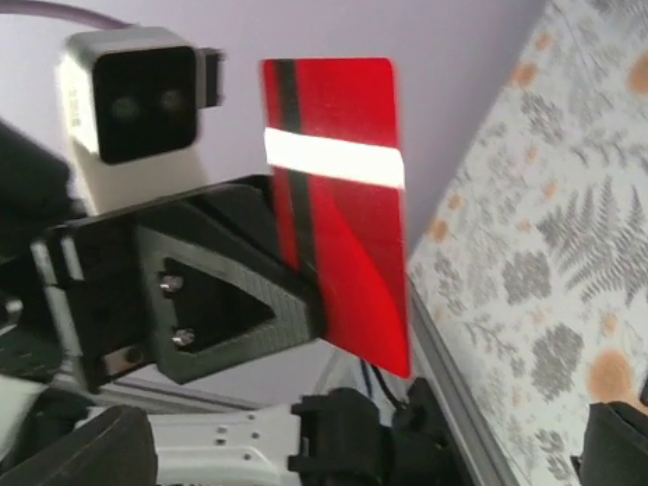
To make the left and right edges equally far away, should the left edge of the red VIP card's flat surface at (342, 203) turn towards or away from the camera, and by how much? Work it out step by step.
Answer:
Normal (right, down, forward): [-0.78, 0.27, -0.57]
Result: turn it 51 degrees towards the camera
